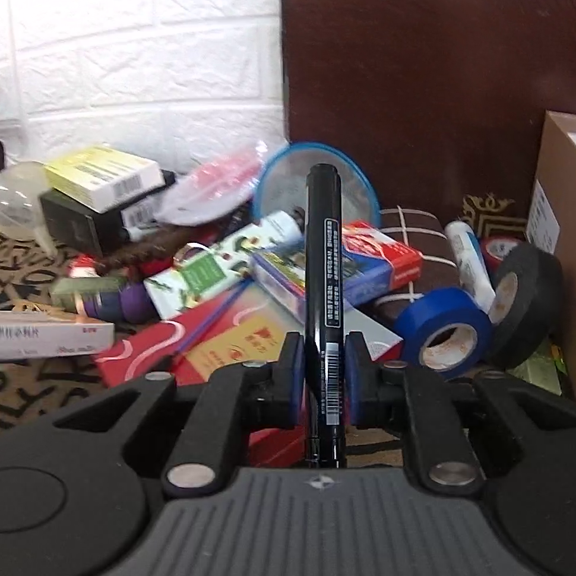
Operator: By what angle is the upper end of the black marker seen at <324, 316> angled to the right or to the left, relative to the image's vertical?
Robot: left by 1°
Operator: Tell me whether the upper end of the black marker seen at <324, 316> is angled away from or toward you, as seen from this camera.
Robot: away
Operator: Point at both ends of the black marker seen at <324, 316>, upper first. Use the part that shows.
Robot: <321, 163> and <328, 468>
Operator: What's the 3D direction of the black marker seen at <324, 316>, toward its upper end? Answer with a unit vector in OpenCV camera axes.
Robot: x=0.02, y=-0.89, z=0.46
